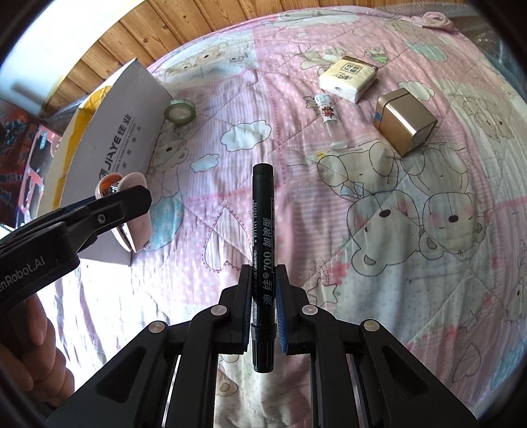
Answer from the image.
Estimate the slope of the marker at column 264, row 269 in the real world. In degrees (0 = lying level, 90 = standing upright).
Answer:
1 deg
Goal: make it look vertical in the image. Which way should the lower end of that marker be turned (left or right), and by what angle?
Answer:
0 deg
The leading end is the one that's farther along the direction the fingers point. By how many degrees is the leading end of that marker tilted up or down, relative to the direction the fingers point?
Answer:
61 deg up
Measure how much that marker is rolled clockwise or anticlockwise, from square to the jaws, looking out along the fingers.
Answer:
0 deg
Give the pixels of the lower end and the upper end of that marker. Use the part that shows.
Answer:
column 264, row 373 and column 263, row 163
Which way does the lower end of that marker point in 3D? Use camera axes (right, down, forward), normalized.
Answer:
[0.01, 0.97, -0.26]
